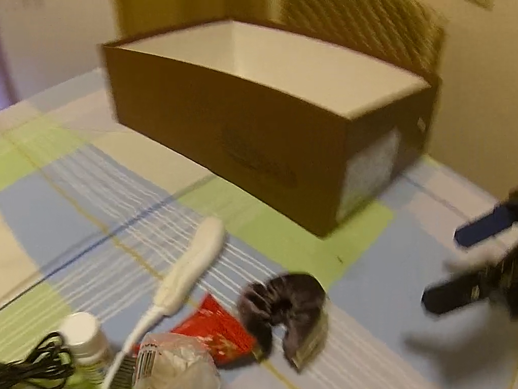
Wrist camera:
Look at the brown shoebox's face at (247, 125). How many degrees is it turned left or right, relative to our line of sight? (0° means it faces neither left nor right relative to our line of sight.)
46 deg left

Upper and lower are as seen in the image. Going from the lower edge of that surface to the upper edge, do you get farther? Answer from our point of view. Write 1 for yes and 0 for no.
0

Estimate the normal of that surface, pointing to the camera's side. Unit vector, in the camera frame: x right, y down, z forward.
x=-0.68, y=0.42, z=-0.60

